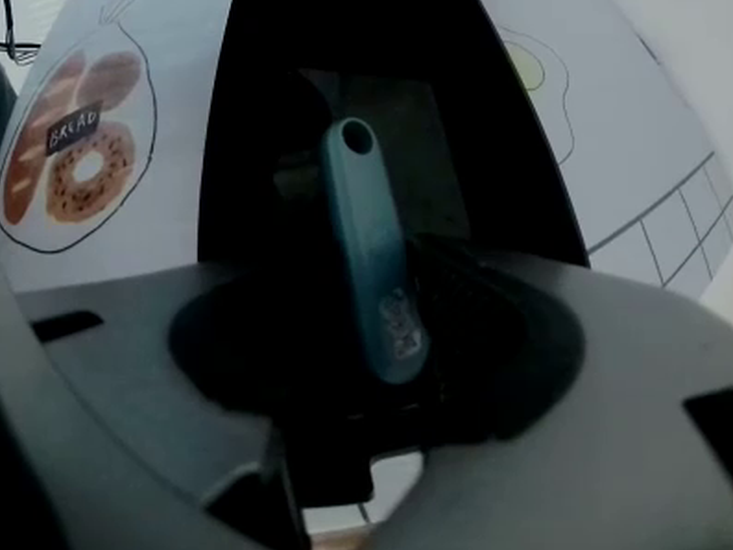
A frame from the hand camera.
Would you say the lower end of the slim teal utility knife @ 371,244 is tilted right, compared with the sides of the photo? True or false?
true
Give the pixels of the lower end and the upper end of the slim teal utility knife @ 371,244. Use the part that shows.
398,385 and 350,117
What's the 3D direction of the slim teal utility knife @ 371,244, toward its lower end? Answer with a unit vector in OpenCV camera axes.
[0.18, 0.97, 0.19]
